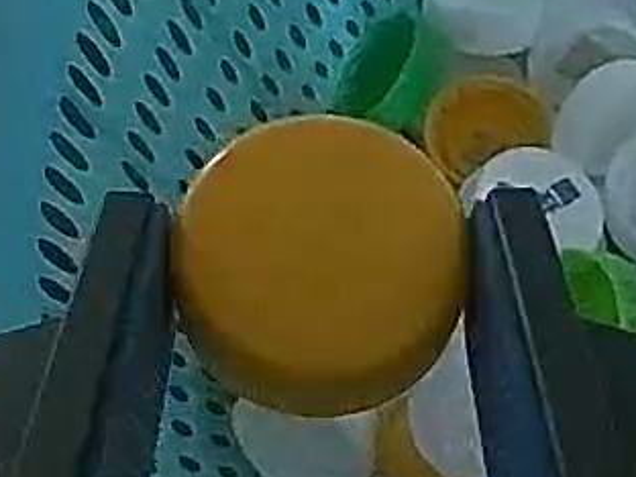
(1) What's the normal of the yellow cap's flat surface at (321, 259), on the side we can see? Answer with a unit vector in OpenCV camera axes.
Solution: (-0.02, -0.39, -0.92)
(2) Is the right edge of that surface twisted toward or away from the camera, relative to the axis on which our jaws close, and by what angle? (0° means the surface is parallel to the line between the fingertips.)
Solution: 2 degrees toward.
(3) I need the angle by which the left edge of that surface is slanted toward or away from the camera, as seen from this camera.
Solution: 1 degree away.
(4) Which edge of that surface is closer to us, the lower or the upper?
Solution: Lower.
